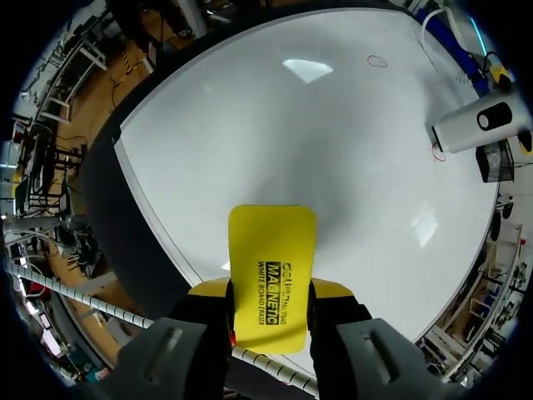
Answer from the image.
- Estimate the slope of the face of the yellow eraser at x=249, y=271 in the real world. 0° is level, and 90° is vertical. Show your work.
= Normal (right, down, forward): (-0.05, -0.01, -1.00)
Up: (-0.05, -0.02, -1.00)
Result: 0 degrees.
